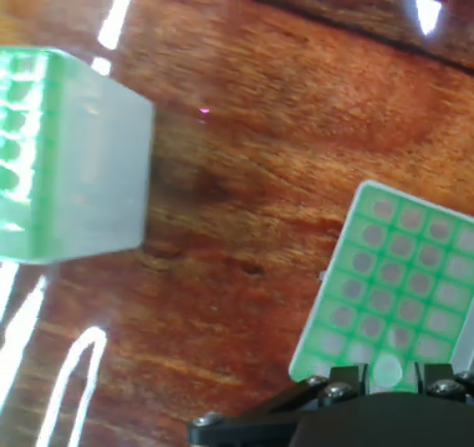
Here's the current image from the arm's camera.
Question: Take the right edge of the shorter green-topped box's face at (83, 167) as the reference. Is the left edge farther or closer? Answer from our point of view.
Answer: closer

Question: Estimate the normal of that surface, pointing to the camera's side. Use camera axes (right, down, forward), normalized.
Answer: [0.96, 0.08, -0.26]

